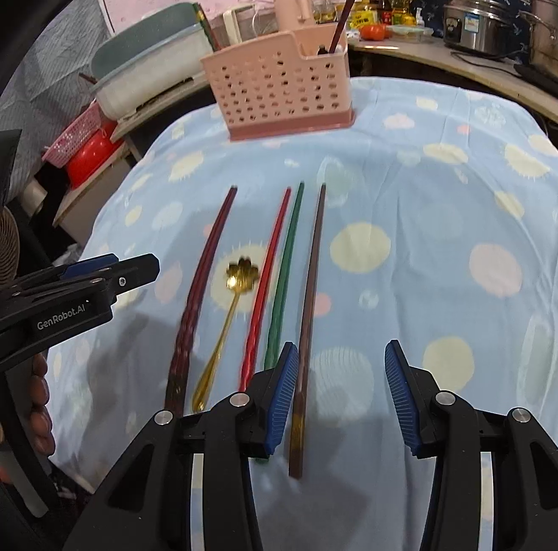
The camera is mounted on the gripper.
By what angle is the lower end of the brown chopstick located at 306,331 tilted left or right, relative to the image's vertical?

left by 6 degrees

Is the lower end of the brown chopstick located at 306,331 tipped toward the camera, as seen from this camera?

yes

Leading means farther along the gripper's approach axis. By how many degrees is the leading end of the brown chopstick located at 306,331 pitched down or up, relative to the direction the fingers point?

up by 44 degrees

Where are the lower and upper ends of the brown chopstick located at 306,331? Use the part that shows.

295,478 and 324,184

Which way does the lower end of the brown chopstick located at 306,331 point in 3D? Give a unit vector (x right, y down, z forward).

x=-0.16, y=0.84, z=-0.52

